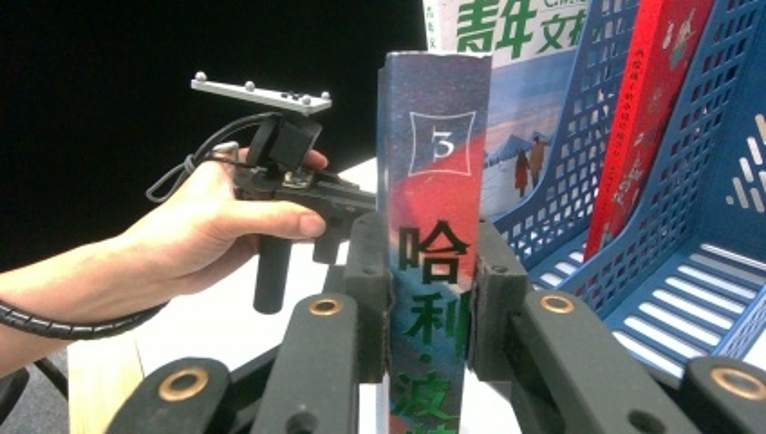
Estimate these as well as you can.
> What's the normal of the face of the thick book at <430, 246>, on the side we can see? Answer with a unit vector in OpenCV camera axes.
x=-0.01, y=0.27, z=-0.96
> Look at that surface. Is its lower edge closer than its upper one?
no
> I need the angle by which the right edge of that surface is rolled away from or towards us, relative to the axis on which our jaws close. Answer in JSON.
{"direction": "towards", "degrees": 1}
